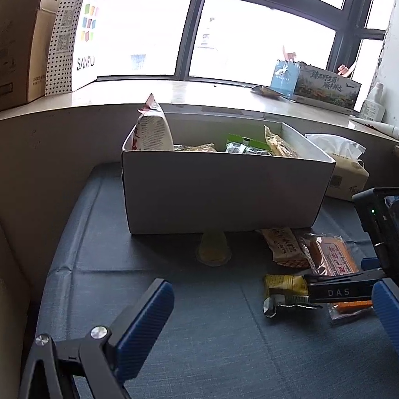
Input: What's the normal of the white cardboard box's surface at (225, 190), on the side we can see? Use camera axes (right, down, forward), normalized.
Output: [0.10, 0.53, -0.84]
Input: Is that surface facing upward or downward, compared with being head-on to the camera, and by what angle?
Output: down by 31 degrees
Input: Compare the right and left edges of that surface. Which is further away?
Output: right
